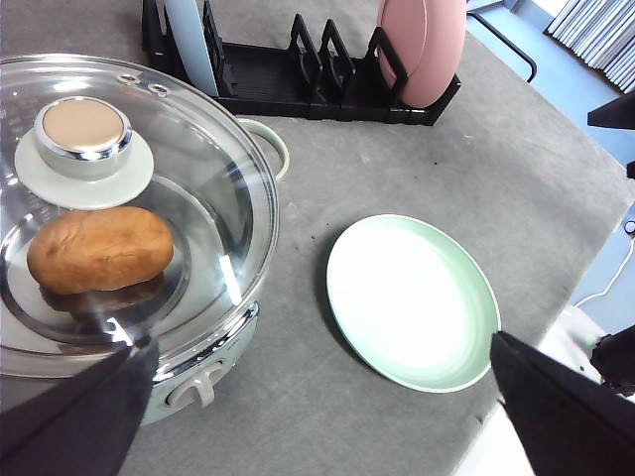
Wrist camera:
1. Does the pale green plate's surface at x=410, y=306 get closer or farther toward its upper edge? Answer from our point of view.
farther
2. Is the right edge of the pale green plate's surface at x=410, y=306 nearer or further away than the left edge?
further away
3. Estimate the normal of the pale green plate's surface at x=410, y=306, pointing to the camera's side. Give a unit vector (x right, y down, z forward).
(0.31, -0.54, -0.78)
